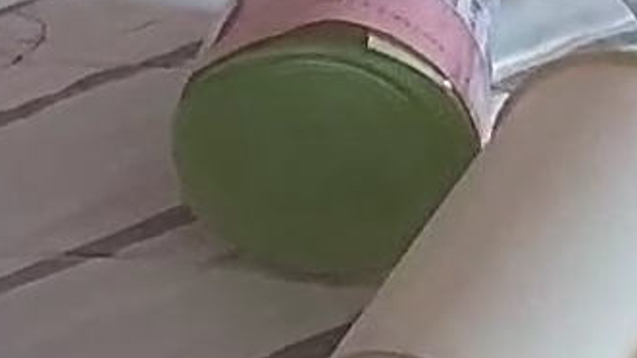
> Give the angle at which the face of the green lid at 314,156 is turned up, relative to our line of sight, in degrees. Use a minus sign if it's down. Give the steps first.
Normal (right, down, forward): x=-0.21, y=0.49, z=-0.85
Result: -29
